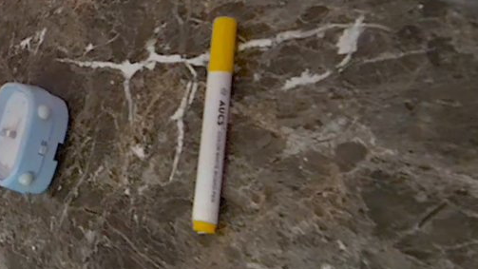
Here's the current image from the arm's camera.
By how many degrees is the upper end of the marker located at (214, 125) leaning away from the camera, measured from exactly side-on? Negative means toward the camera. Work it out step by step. Ends: upper (227, 16); lower (202, 234)
Axis, lower to upper (right, down, forward): x=0.11, y=-0.98, z=0.15
Result: 9
